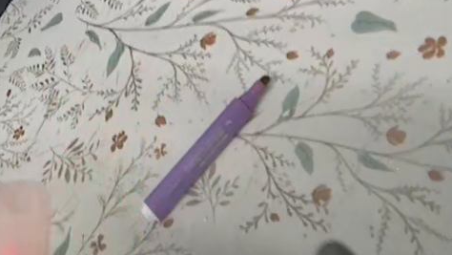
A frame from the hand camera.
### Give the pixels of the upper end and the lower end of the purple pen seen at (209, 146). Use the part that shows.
(268, 77) and (148, 217)

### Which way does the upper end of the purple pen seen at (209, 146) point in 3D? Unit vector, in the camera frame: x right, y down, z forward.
x=0.68, y=-0.73, z=0.13

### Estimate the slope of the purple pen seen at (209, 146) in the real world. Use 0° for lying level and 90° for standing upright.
1°

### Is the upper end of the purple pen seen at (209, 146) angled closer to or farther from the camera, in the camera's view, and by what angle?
5° farther

